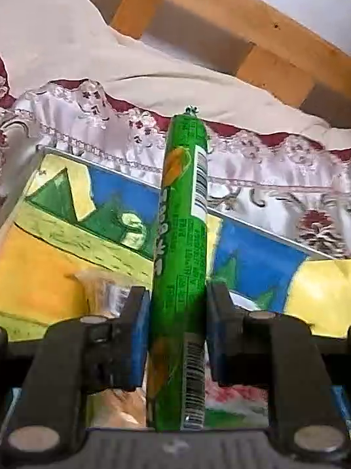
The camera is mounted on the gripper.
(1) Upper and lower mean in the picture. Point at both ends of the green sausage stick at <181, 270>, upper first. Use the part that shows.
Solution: <189, 108> and <172, 431>
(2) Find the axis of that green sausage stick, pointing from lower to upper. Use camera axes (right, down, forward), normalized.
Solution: x=0.05, y=-0.83, z=0.55
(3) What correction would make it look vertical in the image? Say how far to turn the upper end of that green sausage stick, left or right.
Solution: Turn it 3° left
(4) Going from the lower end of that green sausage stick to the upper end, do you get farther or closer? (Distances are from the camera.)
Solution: Farther
